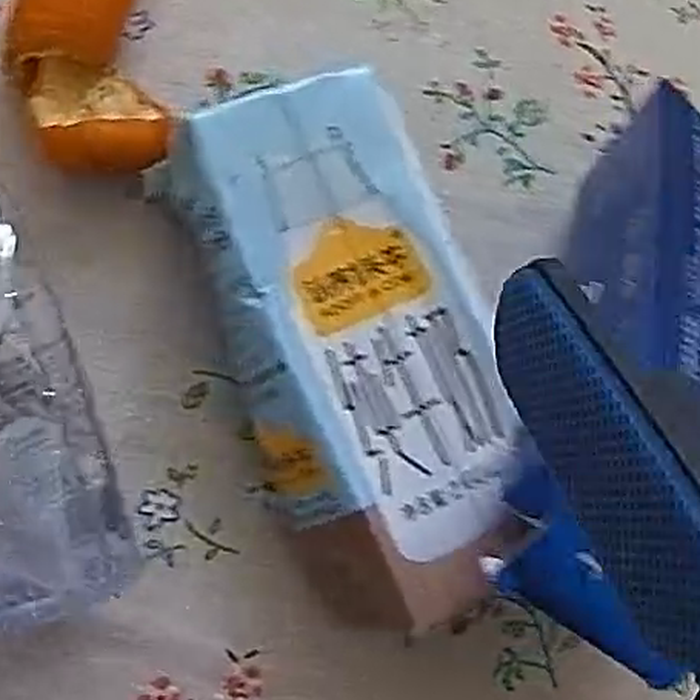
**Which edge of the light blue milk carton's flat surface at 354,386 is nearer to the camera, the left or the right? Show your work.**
Normal (right, down, forward): [0.28, -0.23, -0.93]
Result: The left edge.

